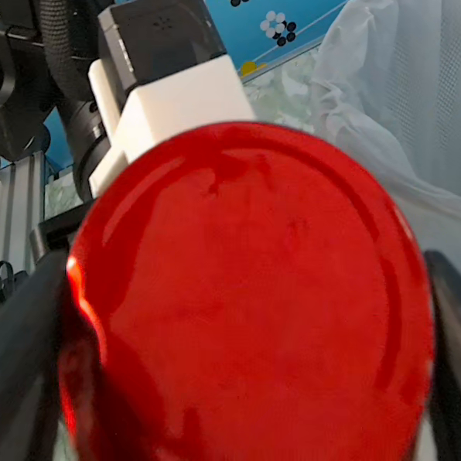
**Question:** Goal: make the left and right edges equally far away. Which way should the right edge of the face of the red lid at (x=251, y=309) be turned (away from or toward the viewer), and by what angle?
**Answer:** Turn it away from the viewer by 1°.

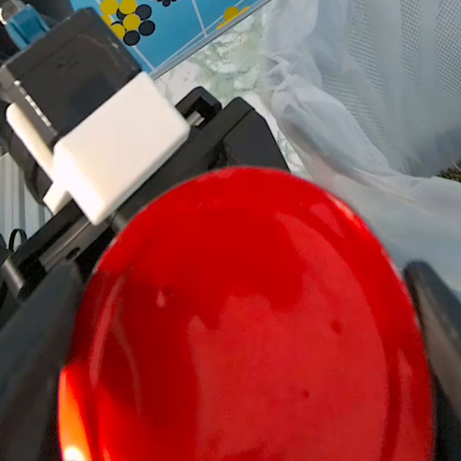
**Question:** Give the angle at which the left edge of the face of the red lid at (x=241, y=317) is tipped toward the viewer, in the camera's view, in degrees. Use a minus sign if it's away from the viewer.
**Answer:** -4

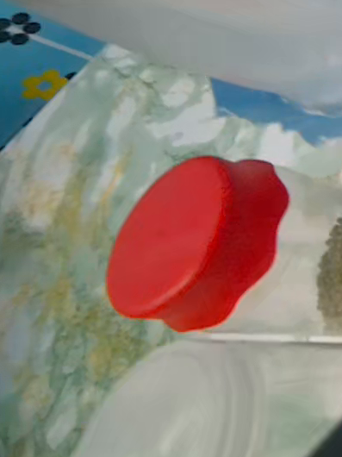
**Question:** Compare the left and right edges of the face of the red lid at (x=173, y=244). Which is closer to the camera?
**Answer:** The right edge.

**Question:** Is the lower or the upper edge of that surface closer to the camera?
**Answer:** The lower edge.

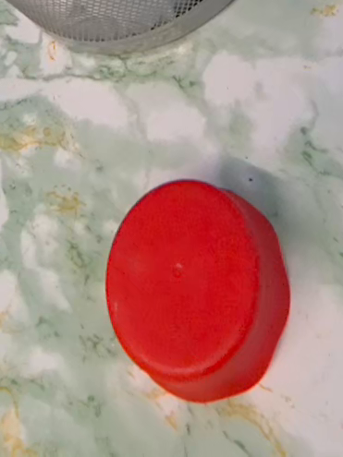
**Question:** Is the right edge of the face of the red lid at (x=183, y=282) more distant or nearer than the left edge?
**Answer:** Nearer.

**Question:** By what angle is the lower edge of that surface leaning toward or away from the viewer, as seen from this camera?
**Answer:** Toward the viewer by 8°.

